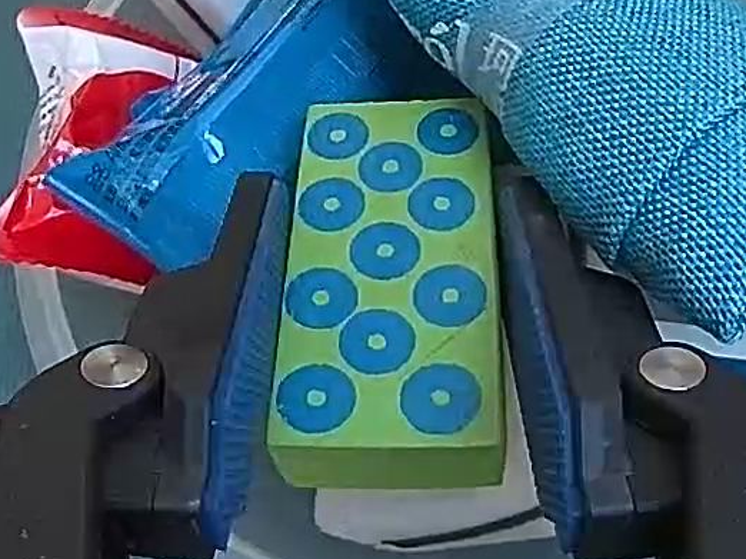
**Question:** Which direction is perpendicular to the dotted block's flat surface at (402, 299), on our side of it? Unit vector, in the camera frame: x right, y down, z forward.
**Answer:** (-0.14, -0.35, -0.93)

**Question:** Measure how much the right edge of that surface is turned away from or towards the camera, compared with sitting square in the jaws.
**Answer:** 7° towards

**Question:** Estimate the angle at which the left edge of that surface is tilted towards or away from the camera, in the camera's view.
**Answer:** 7° away

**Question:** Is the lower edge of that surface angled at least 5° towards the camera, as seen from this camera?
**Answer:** yep

